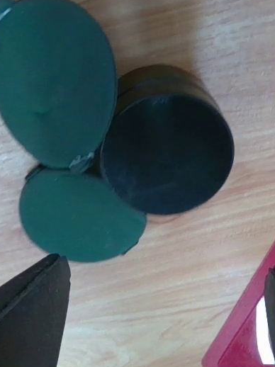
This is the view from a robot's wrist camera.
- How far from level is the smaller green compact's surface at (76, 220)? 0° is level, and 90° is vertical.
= 6 degrees
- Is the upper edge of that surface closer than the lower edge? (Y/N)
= Y
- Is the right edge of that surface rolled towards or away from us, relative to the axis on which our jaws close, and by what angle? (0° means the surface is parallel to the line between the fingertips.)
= away from us by 2 degrees
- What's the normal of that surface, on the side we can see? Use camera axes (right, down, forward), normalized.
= x=-0.02, y=0.54, z=-0.84
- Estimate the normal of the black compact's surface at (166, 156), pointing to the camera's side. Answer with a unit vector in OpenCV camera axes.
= x=0.11, y=0.40, z=-0.91
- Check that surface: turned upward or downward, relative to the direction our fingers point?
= upward
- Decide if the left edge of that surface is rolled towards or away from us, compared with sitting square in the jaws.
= towards us
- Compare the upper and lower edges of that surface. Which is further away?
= the lower edge
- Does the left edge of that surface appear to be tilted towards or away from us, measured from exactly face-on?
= towards us
